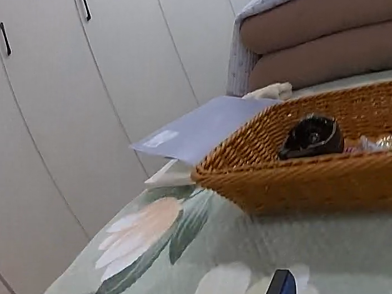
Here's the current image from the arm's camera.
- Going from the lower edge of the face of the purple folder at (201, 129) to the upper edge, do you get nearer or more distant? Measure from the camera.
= More distant.
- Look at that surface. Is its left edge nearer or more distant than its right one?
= More distant.
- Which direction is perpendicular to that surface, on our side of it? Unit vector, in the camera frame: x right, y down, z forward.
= x=-0.20, y=-0.89, z=-0.41
